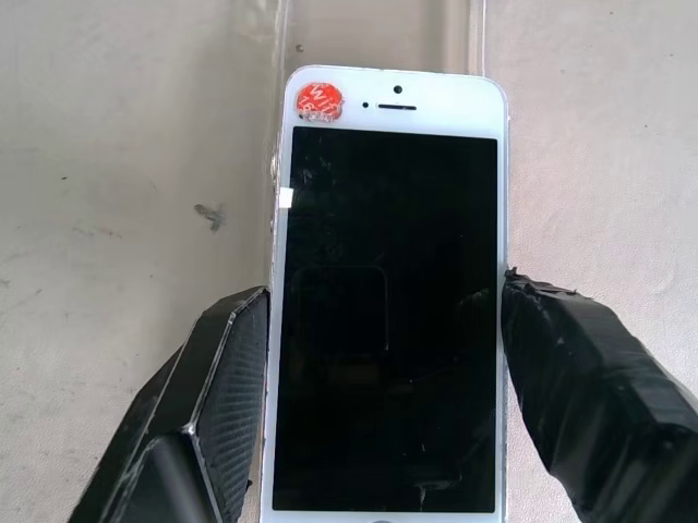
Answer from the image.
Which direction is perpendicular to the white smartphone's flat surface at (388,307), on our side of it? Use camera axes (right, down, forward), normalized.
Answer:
x=0.02, y=-0.14, z=-0.99
